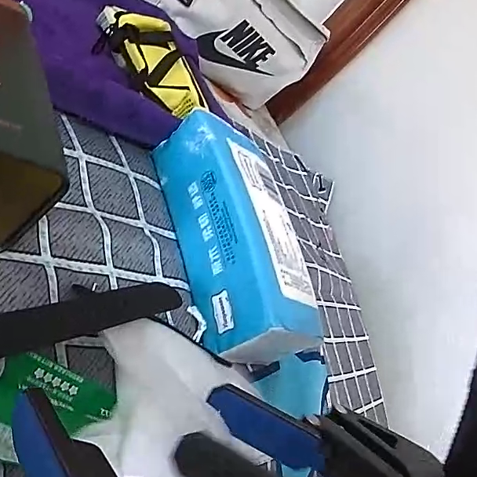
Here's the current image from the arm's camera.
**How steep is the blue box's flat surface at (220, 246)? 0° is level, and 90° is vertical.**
86°

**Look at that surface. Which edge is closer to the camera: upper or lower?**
lower

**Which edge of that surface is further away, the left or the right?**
left

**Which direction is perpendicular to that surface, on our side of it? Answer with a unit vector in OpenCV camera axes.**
[-0.58, -0.17, -0.80]

